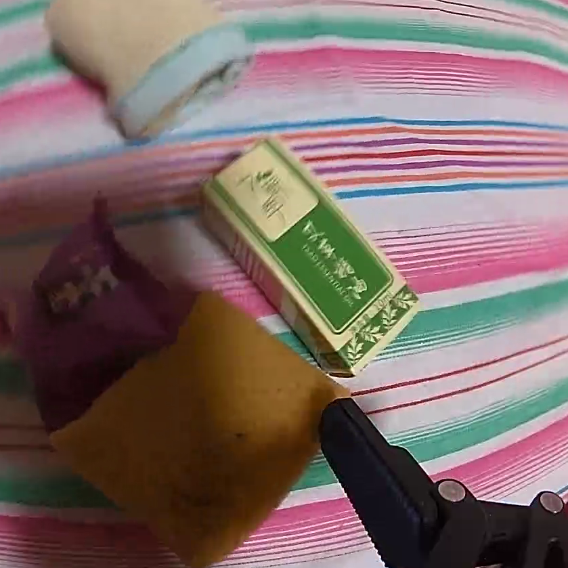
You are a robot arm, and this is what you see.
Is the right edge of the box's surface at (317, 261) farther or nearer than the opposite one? farther
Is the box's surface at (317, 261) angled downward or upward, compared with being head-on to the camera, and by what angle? upward by 14 degrees
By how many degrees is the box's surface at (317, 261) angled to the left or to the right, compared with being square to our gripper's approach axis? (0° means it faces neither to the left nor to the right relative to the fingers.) to the left by 9 degrees
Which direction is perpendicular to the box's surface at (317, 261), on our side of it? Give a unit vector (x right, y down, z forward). [0.19, -0.18, -0.97]
